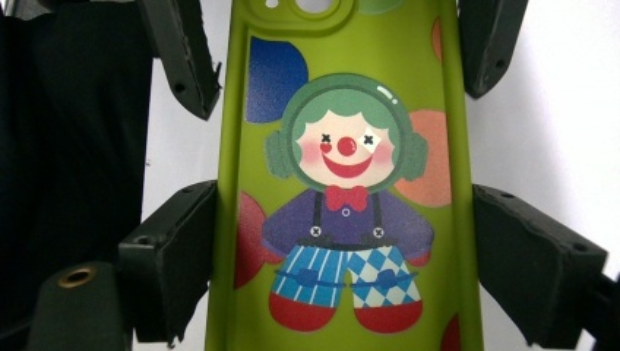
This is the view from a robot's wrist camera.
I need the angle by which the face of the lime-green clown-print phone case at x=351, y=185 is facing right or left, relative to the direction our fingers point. 2° left
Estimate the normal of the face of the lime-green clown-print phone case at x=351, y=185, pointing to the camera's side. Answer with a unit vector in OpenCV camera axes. (-0.02, -0.16, -0.99)
